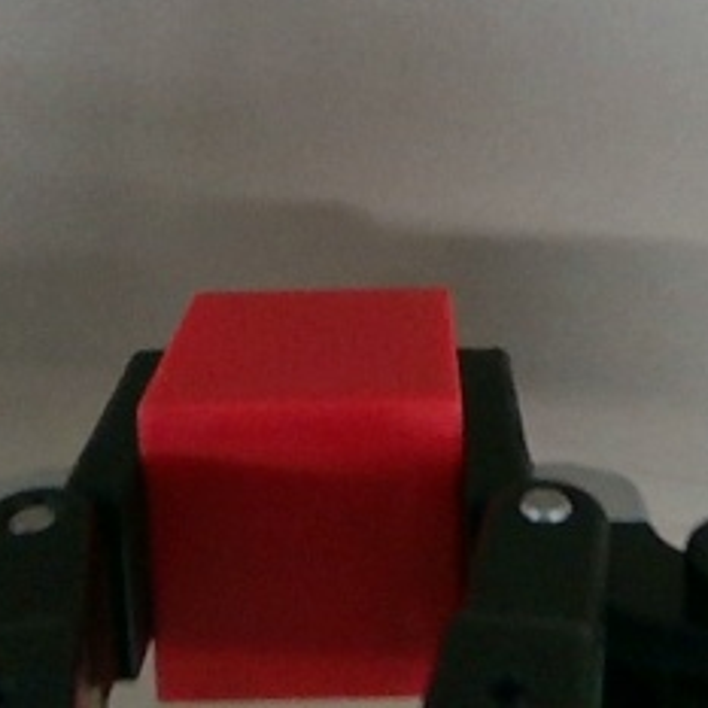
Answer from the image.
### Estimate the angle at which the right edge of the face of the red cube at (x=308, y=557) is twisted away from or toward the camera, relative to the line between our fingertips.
1° away

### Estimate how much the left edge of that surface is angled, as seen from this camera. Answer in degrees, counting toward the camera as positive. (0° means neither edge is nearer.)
-3

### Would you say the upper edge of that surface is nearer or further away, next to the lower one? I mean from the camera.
Nearer

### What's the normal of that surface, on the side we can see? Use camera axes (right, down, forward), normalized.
[-0.01, 0.41, -0.91]

